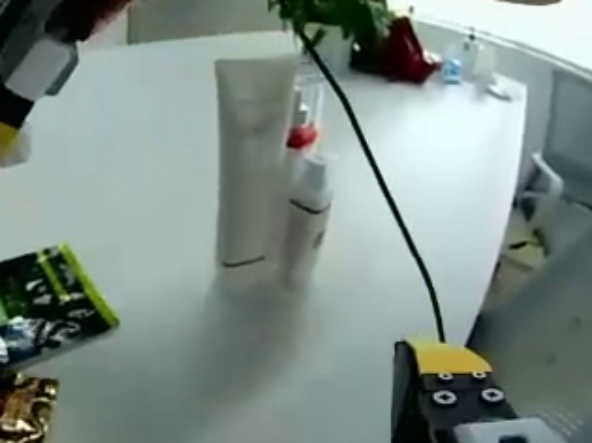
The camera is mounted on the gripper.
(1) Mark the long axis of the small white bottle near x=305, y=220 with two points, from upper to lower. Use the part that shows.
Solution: x=317, y=154 and x=291, y=285
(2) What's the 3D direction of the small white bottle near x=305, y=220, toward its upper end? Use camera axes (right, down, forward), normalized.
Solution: [0.14, -0.83, -0.53]
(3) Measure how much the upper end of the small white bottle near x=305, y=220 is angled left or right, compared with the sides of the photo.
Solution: 11° right
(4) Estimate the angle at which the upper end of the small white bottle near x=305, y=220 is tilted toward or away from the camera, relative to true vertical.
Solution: 1° away
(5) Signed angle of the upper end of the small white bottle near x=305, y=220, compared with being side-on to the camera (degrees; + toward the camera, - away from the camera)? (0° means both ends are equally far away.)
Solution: 33
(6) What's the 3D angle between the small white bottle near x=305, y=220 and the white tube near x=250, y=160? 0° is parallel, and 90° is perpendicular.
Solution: 2°
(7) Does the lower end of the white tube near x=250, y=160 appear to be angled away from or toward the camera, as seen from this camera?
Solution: Away
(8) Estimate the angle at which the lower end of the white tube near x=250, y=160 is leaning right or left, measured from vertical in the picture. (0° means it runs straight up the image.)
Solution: 4° left
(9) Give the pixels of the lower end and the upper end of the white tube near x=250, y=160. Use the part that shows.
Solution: x=239, y=269 and x=256, y=52
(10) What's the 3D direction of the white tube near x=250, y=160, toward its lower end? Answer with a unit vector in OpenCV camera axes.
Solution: [-0.14, 0.85, 0.50]
